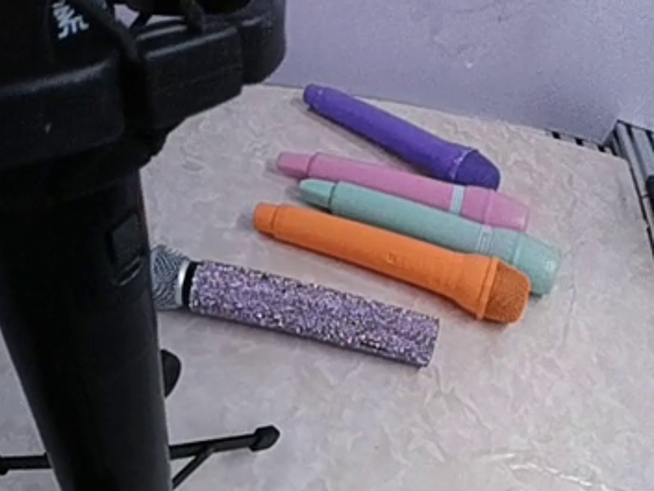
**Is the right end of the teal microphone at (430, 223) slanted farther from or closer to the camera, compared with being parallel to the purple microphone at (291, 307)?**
closer

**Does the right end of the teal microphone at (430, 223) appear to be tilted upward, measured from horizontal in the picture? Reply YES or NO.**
NO

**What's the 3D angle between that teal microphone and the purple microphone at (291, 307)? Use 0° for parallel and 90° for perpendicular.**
17 degrees

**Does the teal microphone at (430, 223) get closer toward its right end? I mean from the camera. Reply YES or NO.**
YES

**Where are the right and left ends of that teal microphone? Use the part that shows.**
(559, 266) and (299, 188)

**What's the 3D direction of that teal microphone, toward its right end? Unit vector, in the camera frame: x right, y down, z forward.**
(0.91, 0.24, -0.35)

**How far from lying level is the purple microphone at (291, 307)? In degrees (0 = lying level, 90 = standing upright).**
4 degrees

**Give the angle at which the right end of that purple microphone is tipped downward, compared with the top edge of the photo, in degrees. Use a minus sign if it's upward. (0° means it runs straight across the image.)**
15

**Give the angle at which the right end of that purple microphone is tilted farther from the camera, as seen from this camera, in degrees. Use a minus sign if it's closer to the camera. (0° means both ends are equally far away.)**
-5

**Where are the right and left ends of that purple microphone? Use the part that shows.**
(433, 349) and (148, 273)

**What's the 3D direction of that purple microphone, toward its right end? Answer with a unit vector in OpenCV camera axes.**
(0.97, 0.23, -0.05)

